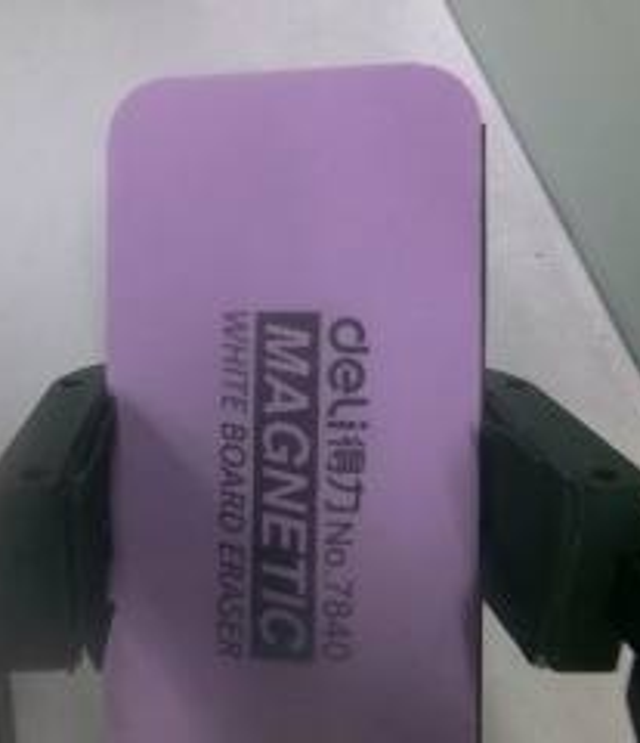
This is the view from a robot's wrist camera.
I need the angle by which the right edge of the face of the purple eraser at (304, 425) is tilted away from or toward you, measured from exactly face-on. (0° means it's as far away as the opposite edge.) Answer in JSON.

{"direction": "toward", "degrees": 2}

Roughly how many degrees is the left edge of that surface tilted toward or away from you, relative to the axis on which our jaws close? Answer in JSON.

{"direction": "away", "degrees": 10}

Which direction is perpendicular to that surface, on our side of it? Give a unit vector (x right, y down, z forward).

[-0.02, -0.04, -1.00]

